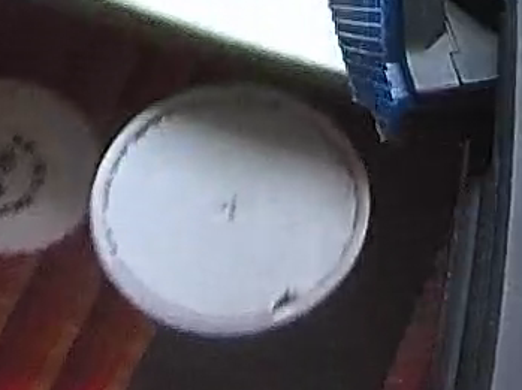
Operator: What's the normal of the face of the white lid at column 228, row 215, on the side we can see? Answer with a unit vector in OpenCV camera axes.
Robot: (0.09, 0.02, -1.00)
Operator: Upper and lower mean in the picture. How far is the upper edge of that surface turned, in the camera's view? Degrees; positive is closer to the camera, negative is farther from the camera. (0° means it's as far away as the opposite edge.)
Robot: 2
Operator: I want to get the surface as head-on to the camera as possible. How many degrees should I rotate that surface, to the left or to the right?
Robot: Turn it 3 degrees to the left
